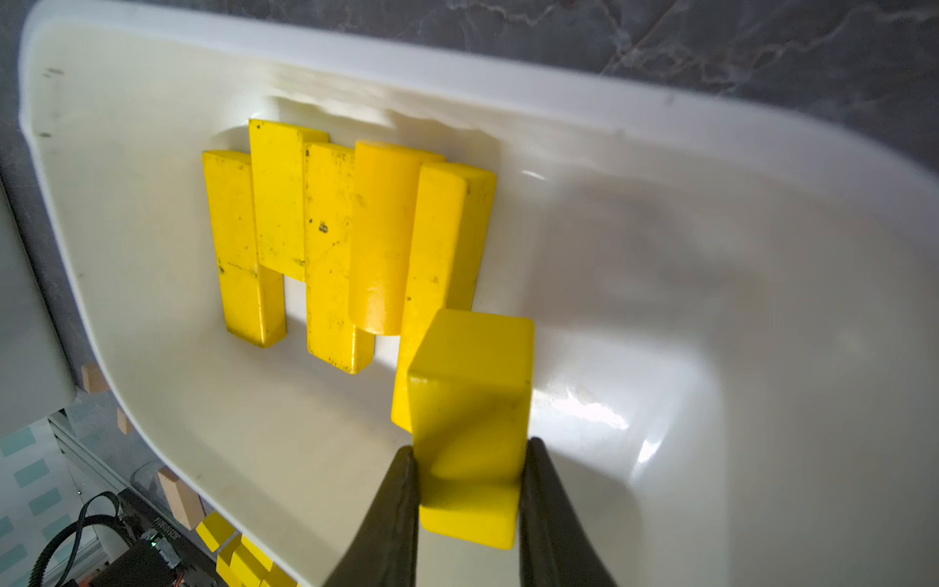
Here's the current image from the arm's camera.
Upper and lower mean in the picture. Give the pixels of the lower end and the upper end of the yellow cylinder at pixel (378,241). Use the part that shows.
(369,334) and (387,143)
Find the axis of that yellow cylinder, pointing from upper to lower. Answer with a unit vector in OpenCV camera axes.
x=-0.21, y=0.88, z=0.42
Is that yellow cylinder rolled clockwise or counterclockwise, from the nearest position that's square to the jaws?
CW
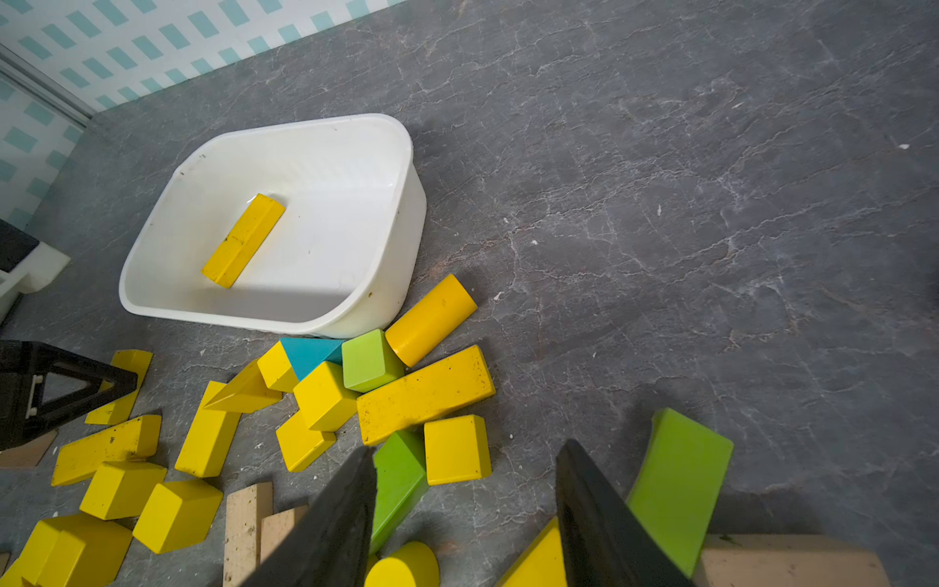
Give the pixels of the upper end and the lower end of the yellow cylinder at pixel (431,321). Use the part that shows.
(464,288) and (397,355)
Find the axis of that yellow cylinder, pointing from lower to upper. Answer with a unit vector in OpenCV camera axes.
x=0.73, y=-0.68, z=0.05
